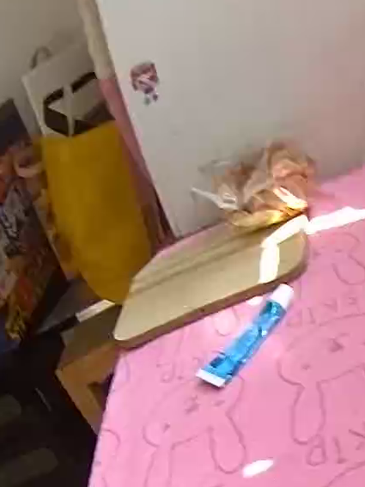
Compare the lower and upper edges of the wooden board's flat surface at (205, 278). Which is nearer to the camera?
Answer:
The lower edge.
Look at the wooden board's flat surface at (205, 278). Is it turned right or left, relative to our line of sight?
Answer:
Left.
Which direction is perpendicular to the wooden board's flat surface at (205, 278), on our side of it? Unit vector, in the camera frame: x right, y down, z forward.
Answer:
x=-0.42, y=-0.83, z=-0.36
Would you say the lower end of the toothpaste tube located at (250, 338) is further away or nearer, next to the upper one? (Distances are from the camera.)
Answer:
Nearer.
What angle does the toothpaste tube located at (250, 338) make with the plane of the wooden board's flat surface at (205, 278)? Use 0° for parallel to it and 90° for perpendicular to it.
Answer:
1 degree.
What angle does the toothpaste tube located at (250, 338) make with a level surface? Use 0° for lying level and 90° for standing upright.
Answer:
2 degrees.
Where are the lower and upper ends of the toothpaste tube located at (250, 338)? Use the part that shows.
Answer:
(208, 388) and (293, 289)
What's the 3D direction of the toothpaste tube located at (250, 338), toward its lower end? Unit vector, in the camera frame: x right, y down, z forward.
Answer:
x=-0.67, y=0.55, z=-0.50
